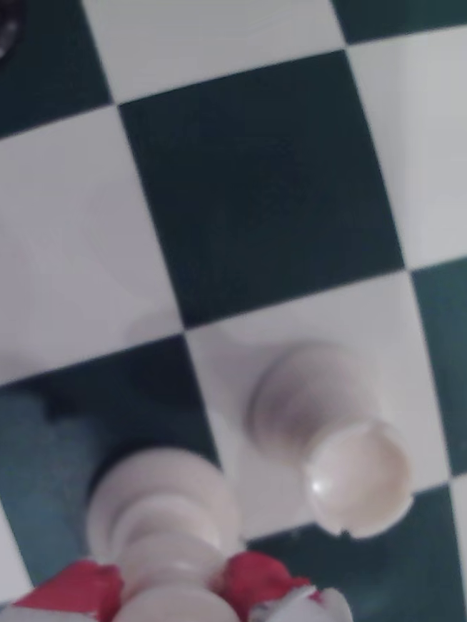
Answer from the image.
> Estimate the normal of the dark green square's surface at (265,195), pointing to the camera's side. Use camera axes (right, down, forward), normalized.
(0.09, 0.17, -0.98)
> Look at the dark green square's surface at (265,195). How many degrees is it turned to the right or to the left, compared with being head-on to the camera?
7 degrees right
